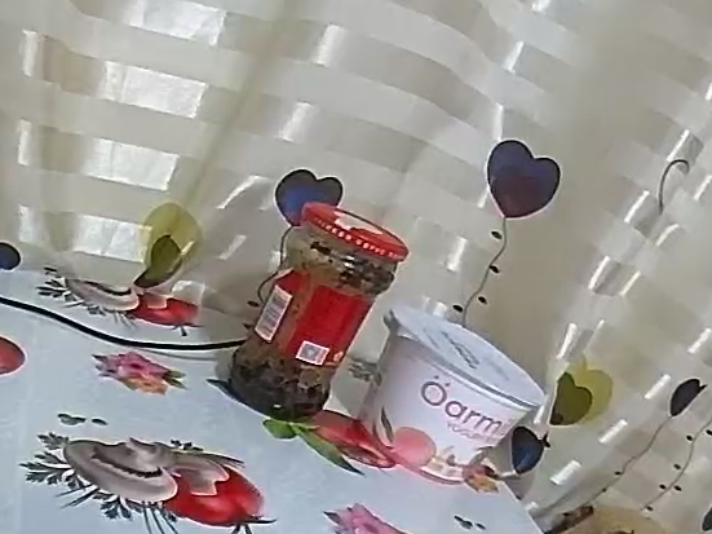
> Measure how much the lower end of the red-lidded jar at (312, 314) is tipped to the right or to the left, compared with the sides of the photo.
26° left
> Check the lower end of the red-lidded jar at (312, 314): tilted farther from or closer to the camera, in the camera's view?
farther
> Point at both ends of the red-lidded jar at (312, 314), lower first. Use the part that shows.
(264, 413) and (361, 216)
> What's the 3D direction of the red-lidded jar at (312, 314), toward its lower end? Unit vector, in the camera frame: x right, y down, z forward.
[-0.43, 0.88, 0.19]
